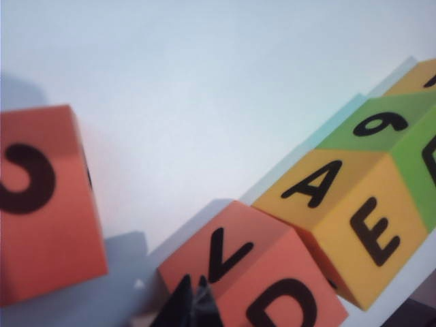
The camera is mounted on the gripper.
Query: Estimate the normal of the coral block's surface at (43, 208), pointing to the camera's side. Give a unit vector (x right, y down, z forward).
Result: x=0.39, y=0.09, z=-0.92
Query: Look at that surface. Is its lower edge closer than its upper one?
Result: No.
